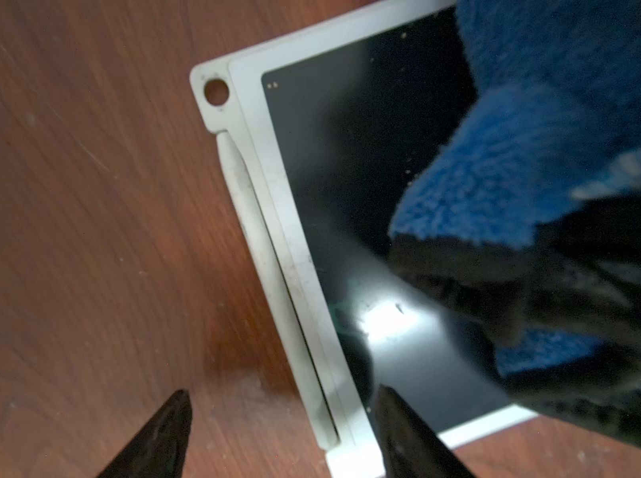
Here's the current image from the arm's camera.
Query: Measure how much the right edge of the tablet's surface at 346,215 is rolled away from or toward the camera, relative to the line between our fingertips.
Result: 0°.
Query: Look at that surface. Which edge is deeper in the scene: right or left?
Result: The right edge.
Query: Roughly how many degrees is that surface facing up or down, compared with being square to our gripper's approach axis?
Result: 18° up.
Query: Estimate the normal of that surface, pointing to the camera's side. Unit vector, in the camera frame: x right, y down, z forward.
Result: [0.12, 0.13, -0.98]
